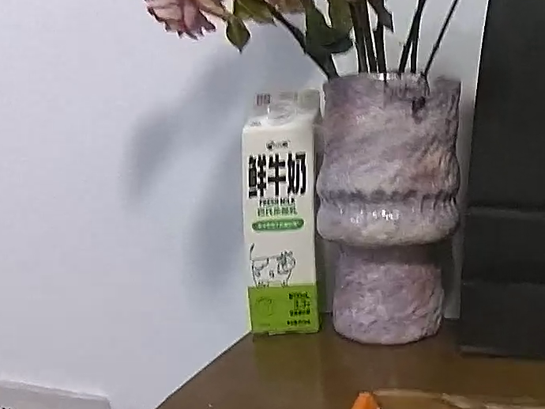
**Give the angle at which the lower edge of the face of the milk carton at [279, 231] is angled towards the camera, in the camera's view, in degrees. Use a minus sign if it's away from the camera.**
-9

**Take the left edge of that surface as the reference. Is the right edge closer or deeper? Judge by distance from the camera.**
Closer

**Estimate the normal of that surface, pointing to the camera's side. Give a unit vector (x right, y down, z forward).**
(-0.24, 0.10, -0.96)

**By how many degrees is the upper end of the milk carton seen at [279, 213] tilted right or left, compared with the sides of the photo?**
2° left

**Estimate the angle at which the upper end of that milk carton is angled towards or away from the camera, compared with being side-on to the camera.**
6° towards

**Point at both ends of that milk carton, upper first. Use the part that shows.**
[278, 91] and [288, 334]

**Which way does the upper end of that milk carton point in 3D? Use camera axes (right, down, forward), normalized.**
(-0.07, -0.99, -0.08)

